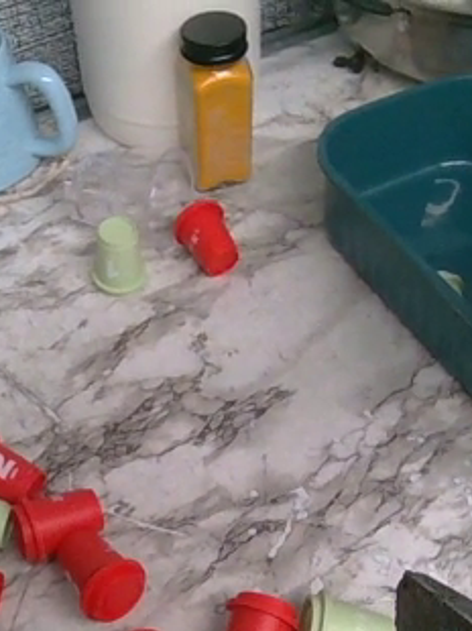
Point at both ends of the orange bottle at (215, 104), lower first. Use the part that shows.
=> (220, 189) and (208, 11)
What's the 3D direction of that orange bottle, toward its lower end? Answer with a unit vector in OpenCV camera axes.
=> x=0.05, y=0.76, z=0.65
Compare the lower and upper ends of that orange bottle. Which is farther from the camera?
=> The lower end.
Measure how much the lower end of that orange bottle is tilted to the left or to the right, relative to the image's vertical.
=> To the right by 4°.
